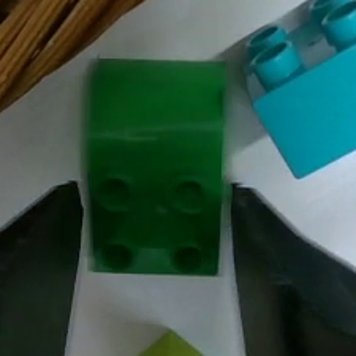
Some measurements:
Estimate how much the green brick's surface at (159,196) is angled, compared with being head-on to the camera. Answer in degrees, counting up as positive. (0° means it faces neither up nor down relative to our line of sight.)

-28

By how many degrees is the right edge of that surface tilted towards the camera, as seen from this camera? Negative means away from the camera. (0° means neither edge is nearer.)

4

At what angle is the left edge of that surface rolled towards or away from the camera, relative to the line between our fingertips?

2 degrees away from the camera

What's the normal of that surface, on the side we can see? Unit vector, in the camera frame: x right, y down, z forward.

(-0.03, 0.45, -0.89)

